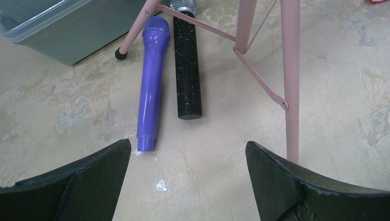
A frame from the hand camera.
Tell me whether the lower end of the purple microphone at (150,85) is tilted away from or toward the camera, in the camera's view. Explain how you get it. Ends: lower (145,151); upper (157,16)
Axis, upper to lower (right, down, forward): x=-0.04, y=0.98, z=-0.19
Result: Toward.
